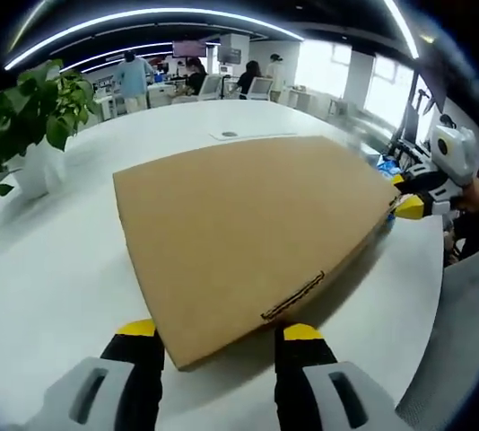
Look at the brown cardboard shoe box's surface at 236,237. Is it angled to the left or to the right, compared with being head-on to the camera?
to the right
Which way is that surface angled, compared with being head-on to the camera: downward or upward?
upward
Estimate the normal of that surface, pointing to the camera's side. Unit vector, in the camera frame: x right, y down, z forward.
(0.13, -0.69, -0.71)
